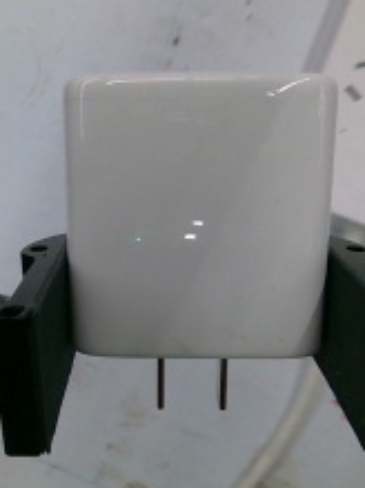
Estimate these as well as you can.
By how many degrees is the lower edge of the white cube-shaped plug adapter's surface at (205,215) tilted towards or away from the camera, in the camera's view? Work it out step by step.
Normal (right, down, forward): x=0.04, y=0.16, z=-0.99
Result: away from the camera by 6 degrees

